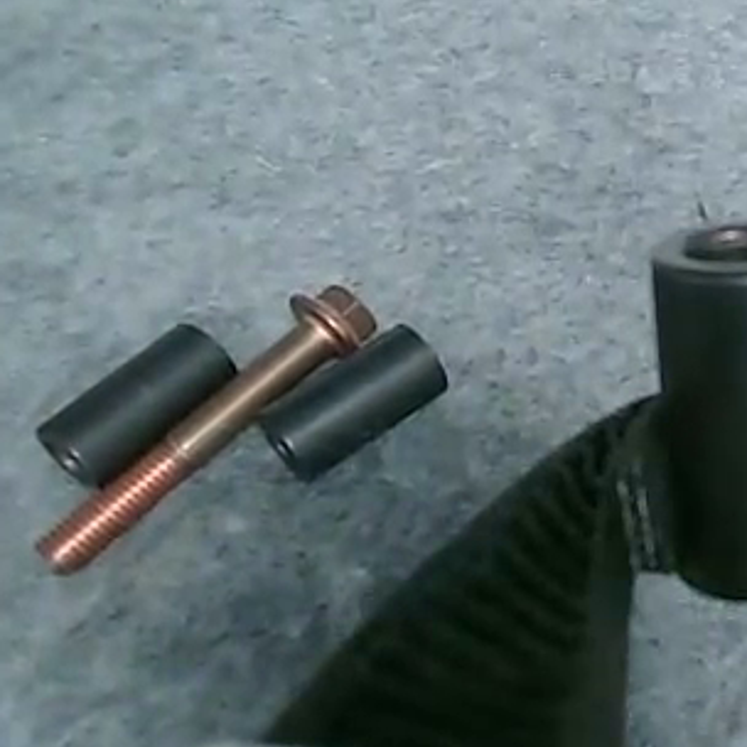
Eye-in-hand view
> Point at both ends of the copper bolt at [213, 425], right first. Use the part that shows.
[359, 300] and [51, 567]
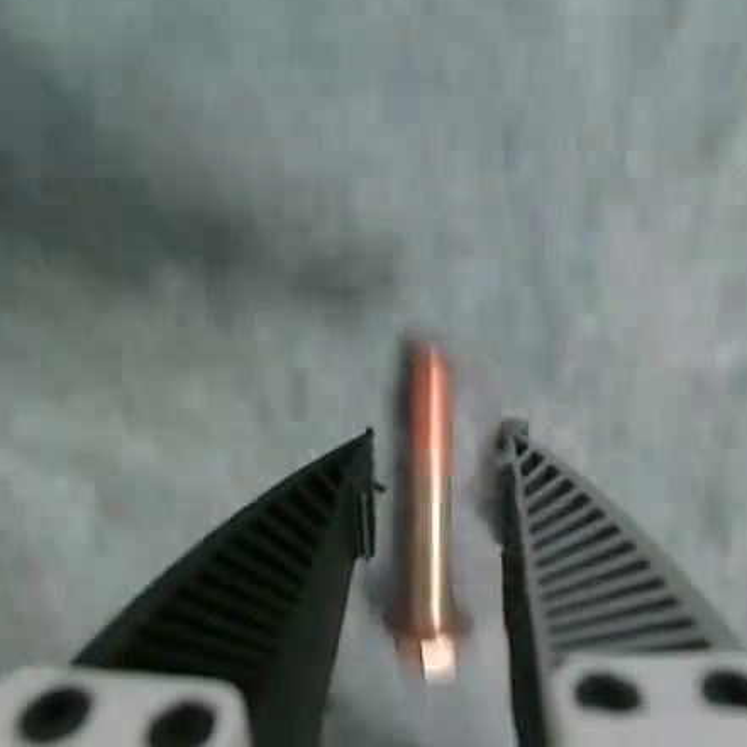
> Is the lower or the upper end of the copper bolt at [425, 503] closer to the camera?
upper
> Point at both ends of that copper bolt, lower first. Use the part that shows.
[421, 680] and [429, 343]
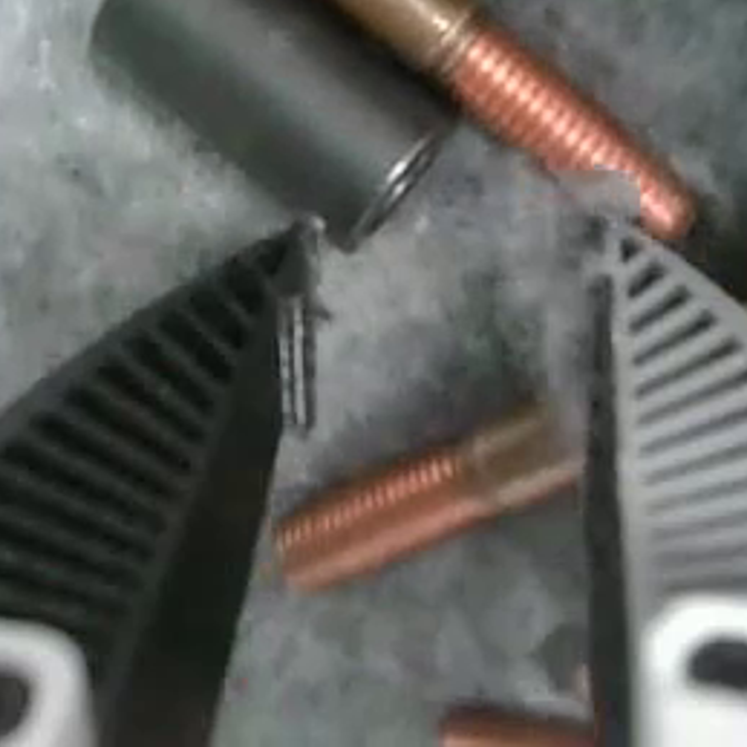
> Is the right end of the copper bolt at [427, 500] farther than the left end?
no
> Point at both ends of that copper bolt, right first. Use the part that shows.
[571, 439] and [281, 563]
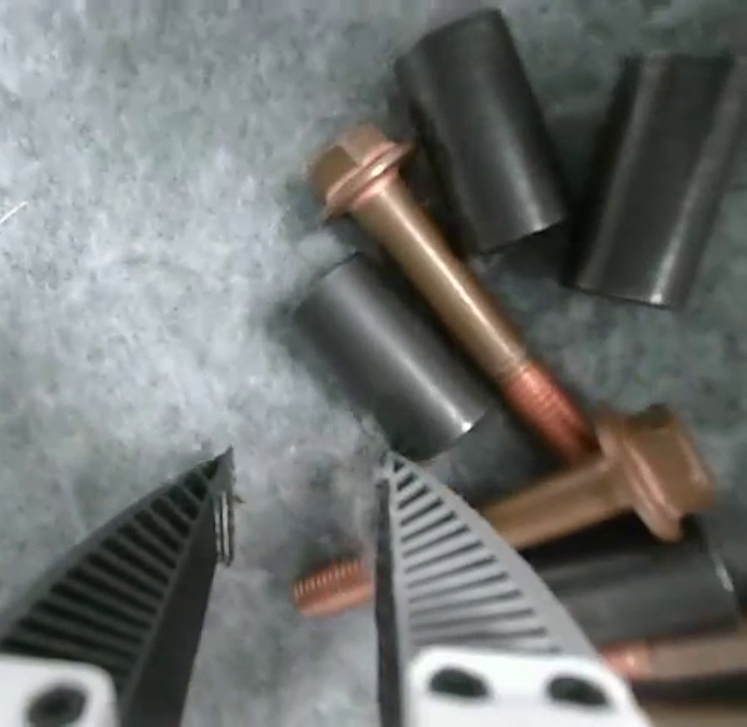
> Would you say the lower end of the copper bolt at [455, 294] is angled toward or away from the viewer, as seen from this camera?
away
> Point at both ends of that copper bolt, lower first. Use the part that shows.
[583, 457] and [334, 141]
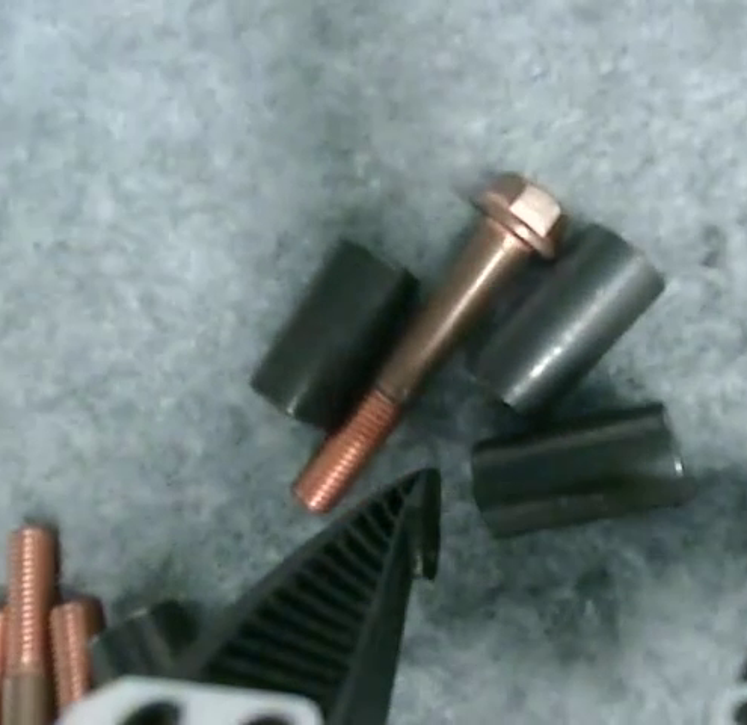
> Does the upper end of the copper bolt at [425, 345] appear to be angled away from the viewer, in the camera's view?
no
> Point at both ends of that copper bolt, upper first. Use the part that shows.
[542, 189] and [304, 506]
